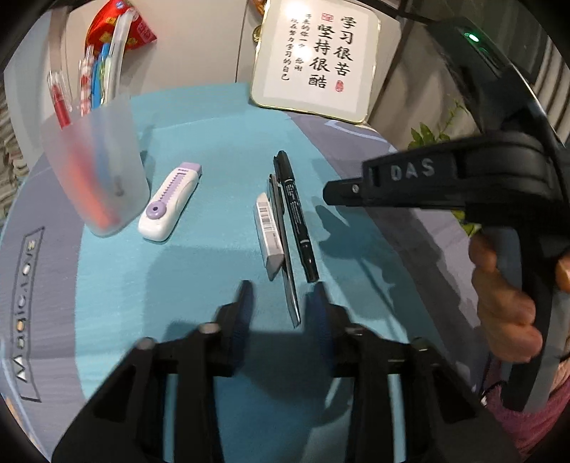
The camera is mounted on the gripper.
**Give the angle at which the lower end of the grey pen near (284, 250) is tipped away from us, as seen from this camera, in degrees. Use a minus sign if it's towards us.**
-30

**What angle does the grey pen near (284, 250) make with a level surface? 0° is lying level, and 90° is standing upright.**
4 degrees

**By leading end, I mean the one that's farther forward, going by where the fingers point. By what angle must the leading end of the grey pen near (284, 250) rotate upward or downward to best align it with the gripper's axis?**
turn it downward by 44 degrees

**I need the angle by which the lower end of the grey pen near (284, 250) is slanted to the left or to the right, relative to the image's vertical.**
to the right by 9 degrees

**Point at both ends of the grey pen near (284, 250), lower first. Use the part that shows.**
(296, 327) and (273, 173)

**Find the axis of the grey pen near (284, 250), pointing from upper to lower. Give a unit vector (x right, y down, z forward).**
x=0.14, y=0.85, z=-0.51

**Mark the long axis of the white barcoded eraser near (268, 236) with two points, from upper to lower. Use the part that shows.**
(260, 193) and (276, 279)

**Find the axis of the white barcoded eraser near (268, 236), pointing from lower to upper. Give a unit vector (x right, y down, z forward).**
x=-0.20, y=-0.83, z=0.52

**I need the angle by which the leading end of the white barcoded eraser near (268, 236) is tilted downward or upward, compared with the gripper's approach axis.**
upward by 43 degrees

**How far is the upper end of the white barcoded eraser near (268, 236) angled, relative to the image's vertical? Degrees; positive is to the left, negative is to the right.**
11

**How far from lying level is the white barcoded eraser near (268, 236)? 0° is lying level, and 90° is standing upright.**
2 degrees

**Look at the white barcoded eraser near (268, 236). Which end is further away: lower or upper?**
the upper end

